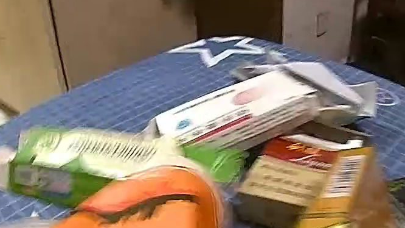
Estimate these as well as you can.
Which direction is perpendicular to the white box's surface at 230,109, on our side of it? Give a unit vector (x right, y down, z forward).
(-0.35, -0.80, -0.49)
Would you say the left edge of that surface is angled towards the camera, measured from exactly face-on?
Nope.
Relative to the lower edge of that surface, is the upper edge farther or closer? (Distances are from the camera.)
Farther.
